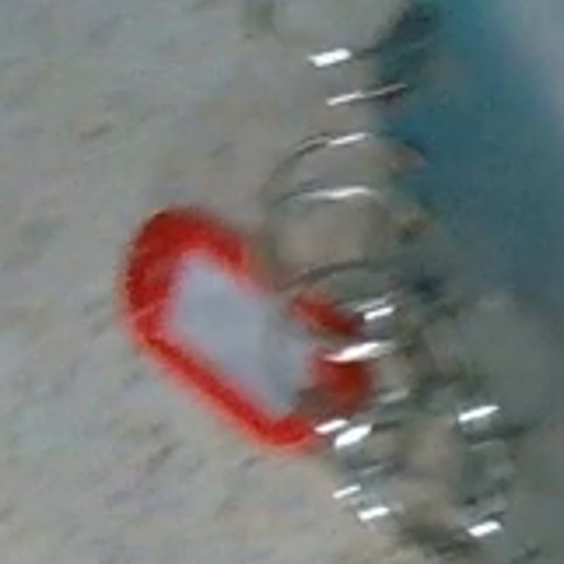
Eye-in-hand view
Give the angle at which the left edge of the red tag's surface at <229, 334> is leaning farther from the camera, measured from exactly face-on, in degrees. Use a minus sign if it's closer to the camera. 51
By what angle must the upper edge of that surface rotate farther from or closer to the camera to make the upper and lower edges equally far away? Turn it 5 degrees closer to the camera
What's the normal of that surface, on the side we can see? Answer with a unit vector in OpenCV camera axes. [-0.75, -0.08, -0.65]
